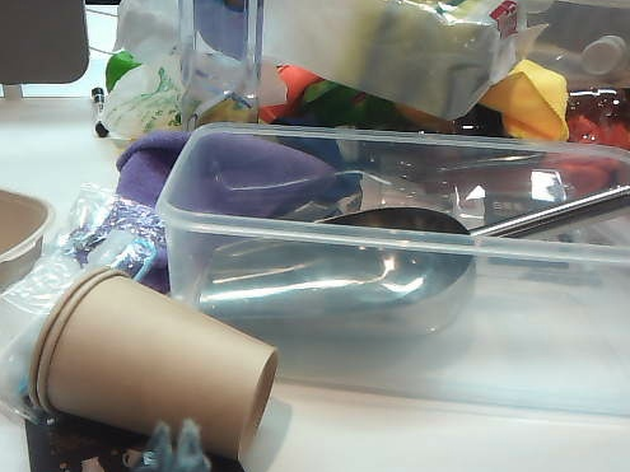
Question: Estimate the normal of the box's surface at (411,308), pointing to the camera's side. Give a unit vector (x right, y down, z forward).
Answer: (-0.01, 0.58, -0.82)

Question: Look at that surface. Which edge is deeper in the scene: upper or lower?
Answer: The lower edge.

